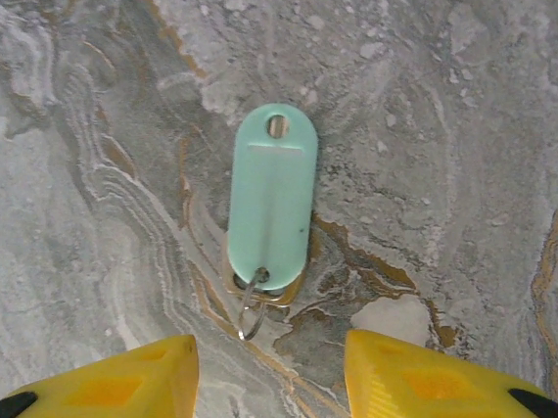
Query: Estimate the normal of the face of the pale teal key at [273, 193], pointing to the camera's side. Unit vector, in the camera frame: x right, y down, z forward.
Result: [-0.22, 0.06, -0.97]
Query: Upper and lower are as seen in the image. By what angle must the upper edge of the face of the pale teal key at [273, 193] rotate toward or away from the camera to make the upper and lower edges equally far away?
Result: Turn it 1 deg away from the camera
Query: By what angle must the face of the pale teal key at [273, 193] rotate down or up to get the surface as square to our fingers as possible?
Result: Turn it 22 deg down
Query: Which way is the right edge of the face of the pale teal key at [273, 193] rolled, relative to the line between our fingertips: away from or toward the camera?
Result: Toward the camera
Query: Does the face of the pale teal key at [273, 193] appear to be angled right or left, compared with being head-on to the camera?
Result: Left
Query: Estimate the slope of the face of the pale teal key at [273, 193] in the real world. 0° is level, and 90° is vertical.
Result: 3 deg
